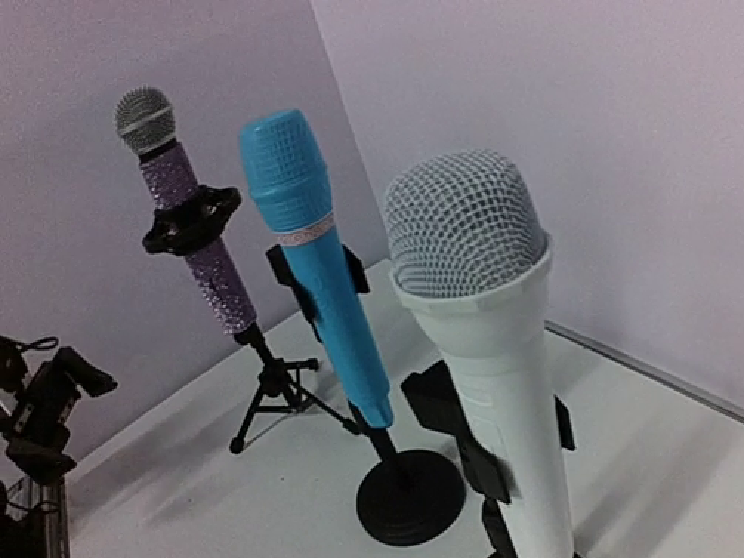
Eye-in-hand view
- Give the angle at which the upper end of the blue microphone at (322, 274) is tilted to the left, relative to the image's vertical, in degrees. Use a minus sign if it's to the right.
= 22
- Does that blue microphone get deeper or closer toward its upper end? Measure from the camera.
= closer
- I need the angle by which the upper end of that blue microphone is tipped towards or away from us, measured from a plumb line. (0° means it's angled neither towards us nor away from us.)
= 4 deg towards
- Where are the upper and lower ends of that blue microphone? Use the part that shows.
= (264, 118) and (387, 427)
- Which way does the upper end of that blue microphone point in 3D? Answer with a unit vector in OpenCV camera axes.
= (-0.28, -0.82, -0.50)
